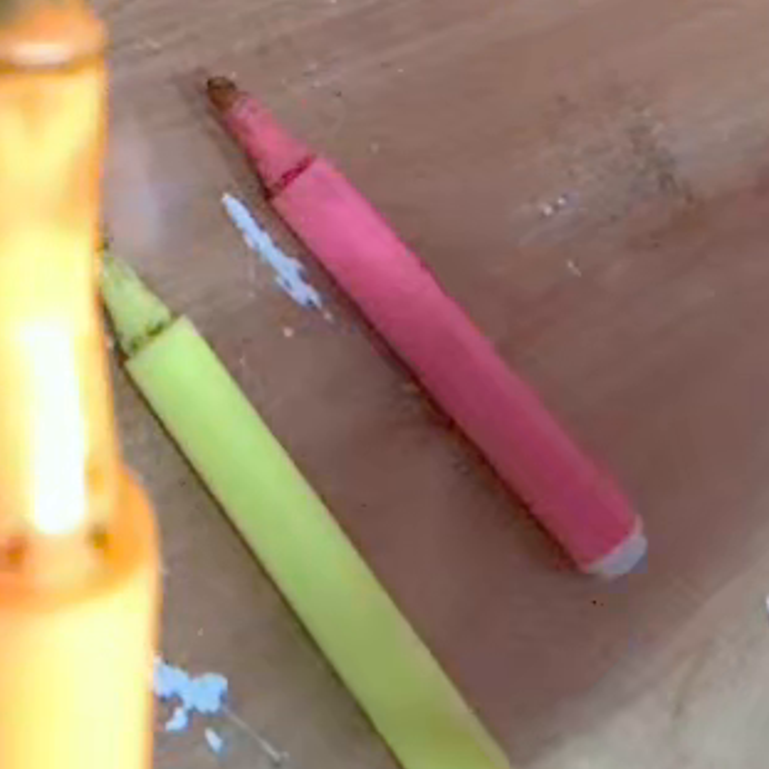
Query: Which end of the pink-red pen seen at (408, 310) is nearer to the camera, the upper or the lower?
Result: The upper end
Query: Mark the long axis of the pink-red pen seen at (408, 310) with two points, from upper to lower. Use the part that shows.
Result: (208, 80) and (633, 568)
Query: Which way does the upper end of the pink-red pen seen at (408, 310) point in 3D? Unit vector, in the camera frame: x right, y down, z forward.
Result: [-0.66, -0.73, -0.20]
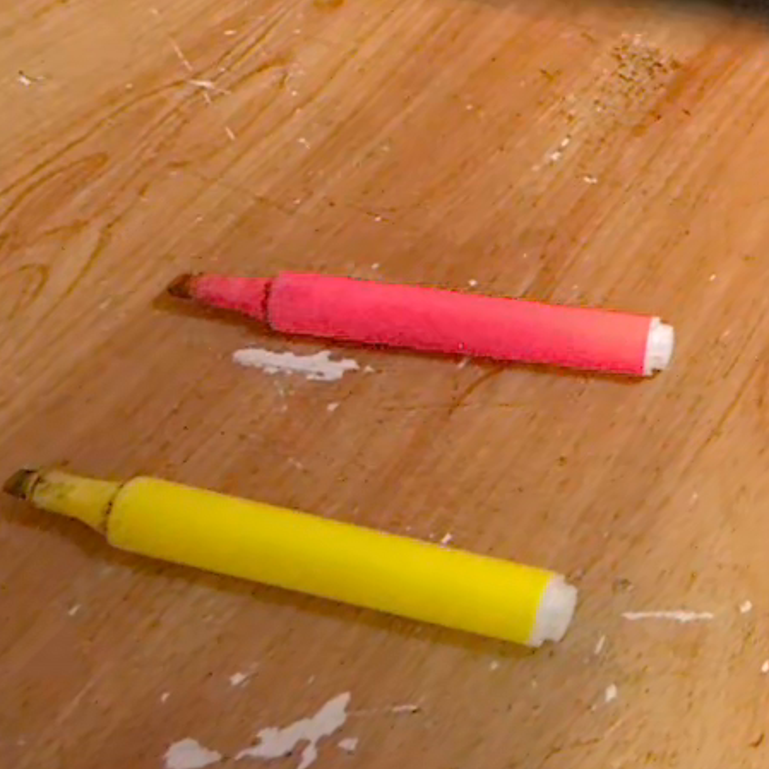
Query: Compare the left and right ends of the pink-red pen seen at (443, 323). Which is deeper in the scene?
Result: The left end
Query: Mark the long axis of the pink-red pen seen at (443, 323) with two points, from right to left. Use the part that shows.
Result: (670, 353) and (176, 289)
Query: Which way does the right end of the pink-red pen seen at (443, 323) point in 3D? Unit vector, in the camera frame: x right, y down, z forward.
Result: [0.94, 0.16, -0.29]
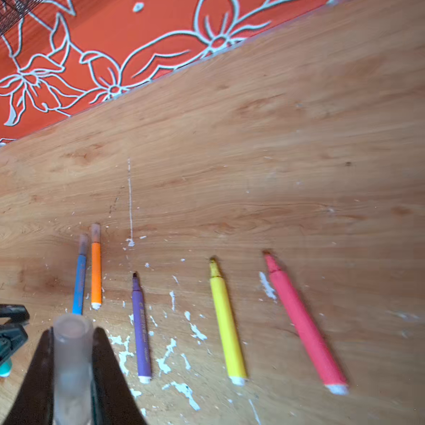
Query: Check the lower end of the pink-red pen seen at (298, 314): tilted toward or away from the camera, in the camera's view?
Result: Toward the camera
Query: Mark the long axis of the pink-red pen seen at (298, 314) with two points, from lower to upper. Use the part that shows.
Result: (341, 394) and (266, 252)
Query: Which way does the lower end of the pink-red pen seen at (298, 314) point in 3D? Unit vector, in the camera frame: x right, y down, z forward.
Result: [0.32, 0.81, -0.49]
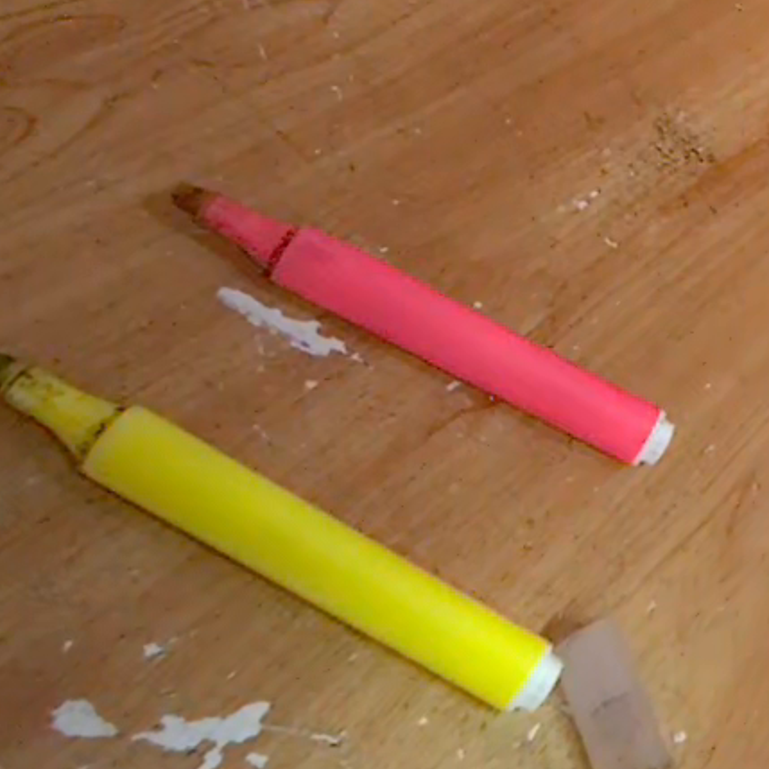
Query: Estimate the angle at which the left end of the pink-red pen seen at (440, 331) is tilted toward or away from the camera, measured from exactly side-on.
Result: 2 deg away from the camera
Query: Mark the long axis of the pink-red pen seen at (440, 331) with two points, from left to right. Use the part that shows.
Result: (176, 194) and (666, 448)
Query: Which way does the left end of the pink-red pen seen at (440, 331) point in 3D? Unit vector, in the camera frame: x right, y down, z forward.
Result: [-0.88, -0.48, 0.05]
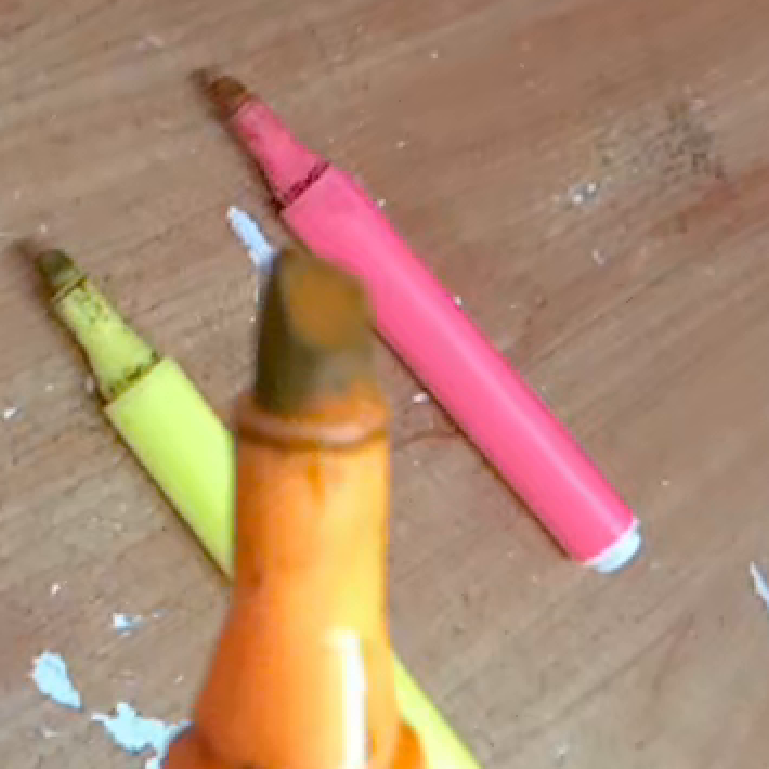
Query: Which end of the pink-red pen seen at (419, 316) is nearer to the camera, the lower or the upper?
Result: The upper end
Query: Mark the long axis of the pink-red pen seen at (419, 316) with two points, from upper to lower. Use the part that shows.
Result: (217, 72) and (625, 564)
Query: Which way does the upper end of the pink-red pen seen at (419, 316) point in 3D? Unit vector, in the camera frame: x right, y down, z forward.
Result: [-0.65, -0.73, -0.21]
